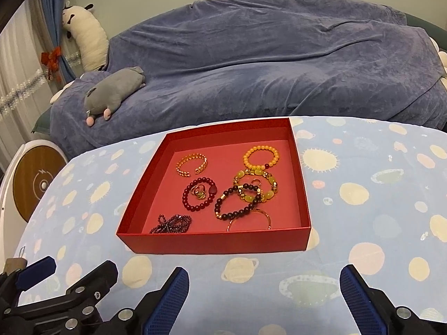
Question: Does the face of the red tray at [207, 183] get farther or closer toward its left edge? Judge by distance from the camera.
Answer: farther

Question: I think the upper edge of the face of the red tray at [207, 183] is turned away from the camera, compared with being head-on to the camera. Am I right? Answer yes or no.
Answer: yes

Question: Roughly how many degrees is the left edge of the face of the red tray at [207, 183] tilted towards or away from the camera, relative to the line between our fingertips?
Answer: 5 degrees away from the camera

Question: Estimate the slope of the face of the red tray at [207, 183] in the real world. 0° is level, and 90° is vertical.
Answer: 0 degrees

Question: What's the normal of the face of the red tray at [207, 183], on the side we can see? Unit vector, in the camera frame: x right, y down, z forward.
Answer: x=-0.22, y=-0.76, z=-0.62

